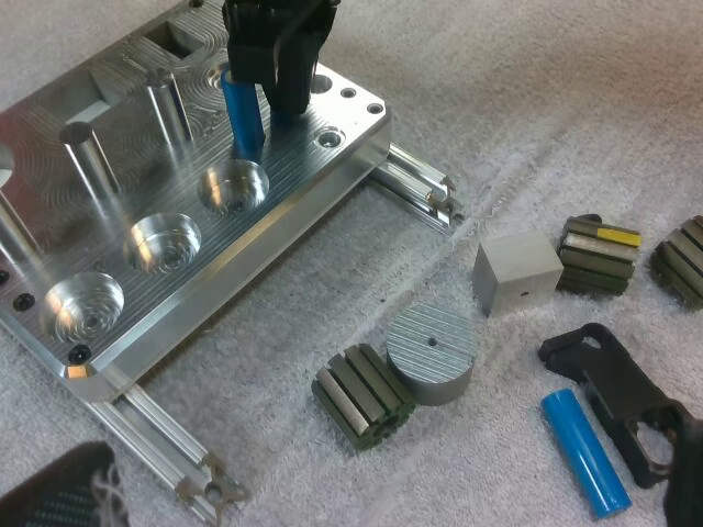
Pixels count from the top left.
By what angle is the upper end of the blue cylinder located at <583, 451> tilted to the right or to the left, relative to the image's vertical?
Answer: left by 28 deg
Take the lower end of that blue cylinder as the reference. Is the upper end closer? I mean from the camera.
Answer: no
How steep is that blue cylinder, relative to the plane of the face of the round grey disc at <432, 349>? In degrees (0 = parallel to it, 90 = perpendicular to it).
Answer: 2 deg
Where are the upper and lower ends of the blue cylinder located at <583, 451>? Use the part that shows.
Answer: <553, 392> and <616, 513>
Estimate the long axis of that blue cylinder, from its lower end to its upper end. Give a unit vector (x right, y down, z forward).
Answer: [-0.31, -0.79, 0.53]
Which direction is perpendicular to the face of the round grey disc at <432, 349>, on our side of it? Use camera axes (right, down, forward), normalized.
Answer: [0.01, -0.58, -0.81]
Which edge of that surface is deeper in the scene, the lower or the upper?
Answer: upper
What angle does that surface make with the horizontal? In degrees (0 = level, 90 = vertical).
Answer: 2 deg
